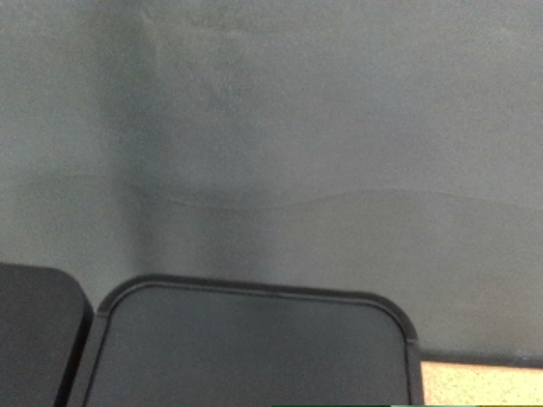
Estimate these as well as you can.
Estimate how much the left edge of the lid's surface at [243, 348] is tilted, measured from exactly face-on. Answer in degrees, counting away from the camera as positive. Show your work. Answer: Normal (right, down, forward): [0.06, -0.60, -0.79]
Result: -1
